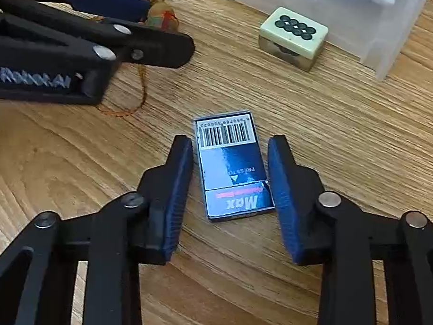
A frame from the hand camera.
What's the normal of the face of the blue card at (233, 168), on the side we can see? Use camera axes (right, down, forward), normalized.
[-0.07, -0.34, -0.94]
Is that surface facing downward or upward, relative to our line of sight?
upward
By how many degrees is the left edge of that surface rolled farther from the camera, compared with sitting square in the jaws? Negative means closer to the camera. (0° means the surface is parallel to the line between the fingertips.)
2
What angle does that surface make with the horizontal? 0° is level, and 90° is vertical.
2°
